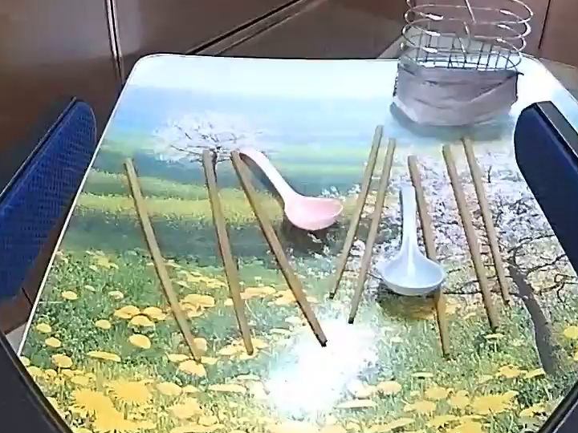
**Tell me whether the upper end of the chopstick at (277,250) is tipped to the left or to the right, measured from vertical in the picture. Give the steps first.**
Ends: upper (232,151); lower (325,345)
Result: Left

